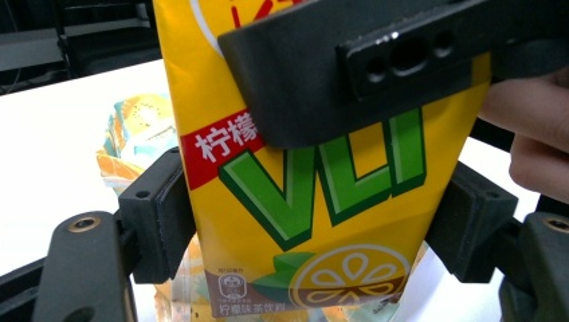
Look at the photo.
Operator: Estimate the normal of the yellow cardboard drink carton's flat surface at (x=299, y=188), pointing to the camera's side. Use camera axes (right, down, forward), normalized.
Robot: (0.12, 0.53, -0.84)
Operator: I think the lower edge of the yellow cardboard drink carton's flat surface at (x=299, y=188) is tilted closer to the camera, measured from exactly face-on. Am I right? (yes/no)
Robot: no
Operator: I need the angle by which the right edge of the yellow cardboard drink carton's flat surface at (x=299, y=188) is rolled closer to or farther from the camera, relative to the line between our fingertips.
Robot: farther from the camera by 7°
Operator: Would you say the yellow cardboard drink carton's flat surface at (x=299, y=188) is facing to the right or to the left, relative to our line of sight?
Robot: to the right
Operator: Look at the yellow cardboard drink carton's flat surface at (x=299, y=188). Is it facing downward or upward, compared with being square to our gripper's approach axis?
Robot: downward
